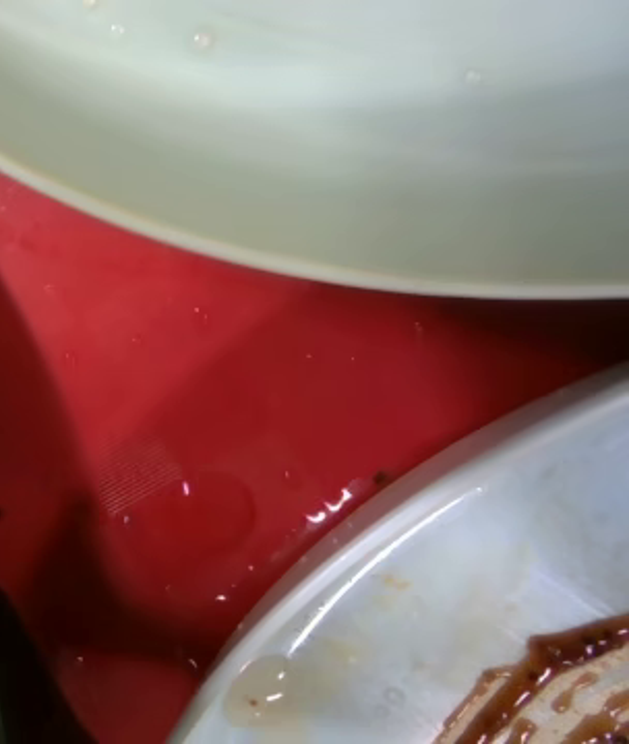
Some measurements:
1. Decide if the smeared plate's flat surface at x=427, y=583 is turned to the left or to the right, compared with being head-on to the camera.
Right.
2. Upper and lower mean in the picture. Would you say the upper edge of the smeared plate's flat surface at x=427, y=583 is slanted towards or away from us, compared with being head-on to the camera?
Towards.
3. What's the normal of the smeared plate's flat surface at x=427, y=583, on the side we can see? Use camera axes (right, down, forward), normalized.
(0.27, 0.29, -0.92)
